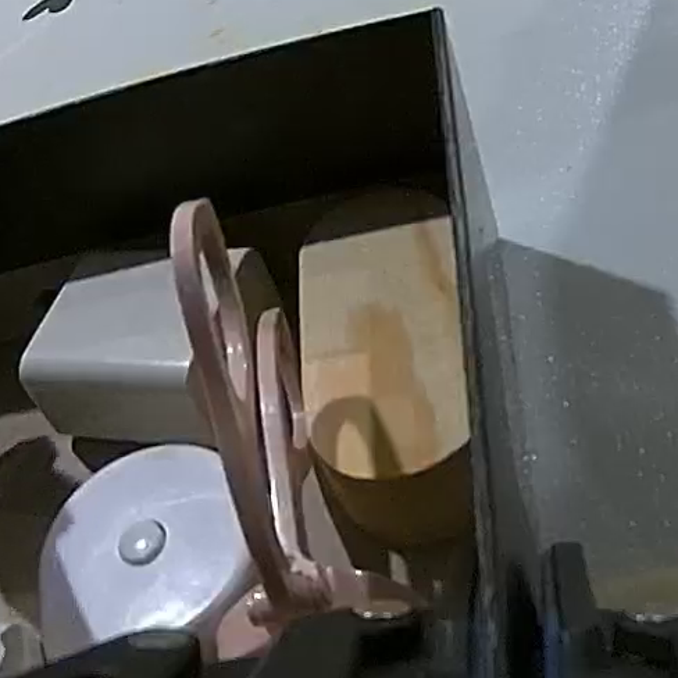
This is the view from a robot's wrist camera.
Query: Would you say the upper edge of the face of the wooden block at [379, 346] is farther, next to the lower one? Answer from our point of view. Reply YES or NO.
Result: YES
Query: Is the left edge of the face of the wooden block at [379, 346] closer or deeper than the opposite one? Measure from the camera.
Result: deeper
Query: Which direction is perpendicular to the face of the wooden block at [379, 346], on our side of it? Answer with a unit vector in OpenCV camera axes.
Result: [-0.31, -0.67, -0.68]
